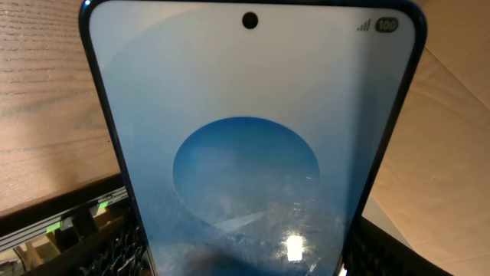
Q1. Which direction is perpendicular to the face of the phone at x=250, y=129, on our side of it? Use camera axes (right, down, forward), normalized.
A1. [-0.03, 0.41, -0.91]

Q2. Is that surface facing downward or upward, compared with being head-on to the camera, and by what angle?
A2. 23 deg downward.

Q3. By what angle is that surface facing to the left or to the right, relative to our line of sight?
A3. 0 deg.

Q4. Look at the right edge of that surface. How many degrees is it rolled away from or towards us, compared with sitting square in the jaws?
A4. 1 deg towards us.

